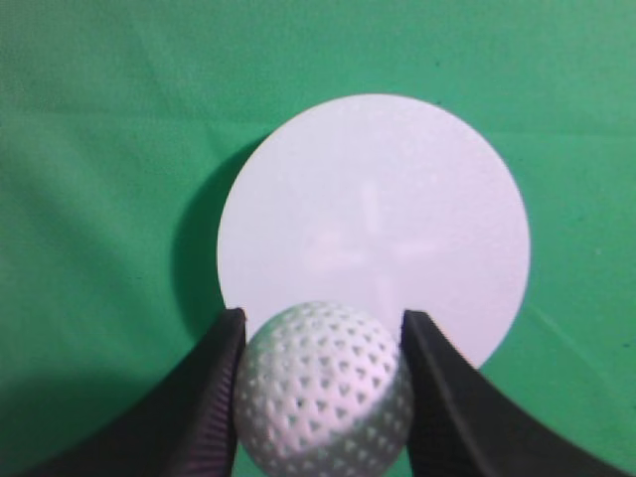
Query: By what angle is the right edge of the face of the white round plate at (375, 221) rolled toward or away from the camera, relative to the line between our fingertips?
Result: Away by 2 degrees.
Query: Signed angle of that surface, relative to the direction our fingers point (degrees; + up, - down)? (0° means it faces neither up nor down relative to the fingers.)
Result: 17
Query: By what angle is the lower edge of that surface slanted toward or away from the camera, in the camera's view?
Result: Away by 4 degrees.
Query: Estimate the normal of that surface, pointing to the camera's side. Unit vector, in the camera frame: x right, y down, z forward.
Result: x=0.03, y=0.10, z=-0.99
